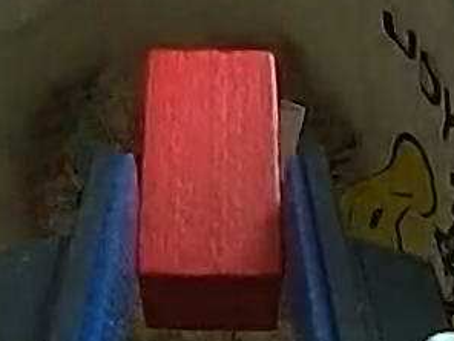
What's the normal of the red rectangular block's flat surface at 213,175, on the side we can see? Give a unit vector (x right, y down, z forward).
x=0.04, y=-0.54, z=-0.84

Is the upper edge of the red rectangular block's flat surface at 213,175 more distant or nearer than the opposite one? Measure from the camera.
more distant

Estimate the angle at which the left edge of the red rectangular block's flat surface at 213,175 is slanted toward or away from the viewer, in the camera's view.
2° toward the viewer

